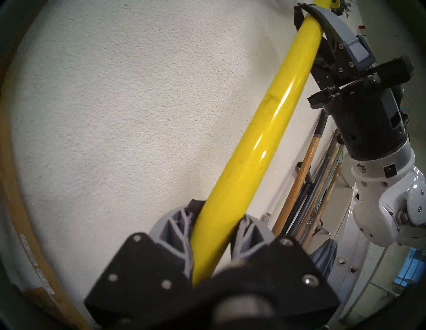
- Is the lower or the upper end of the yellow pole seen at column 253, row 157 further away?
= The upper end.
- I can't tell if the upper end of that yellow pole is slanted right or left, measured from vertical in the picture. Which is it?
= Right.
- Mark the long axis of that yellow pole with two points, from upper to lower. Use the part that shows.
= column 314, row 17 and column 188, row 282
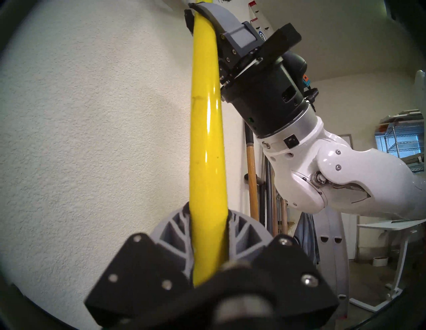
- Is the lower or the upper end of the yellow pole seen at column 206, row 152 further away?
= The upper end.
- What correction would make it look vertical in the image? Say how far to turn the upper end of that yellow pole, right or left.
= Turn it 2 deg right.
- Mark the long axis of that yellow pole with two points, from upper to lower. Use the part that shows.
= column 202, row 12 and column 212, row 285
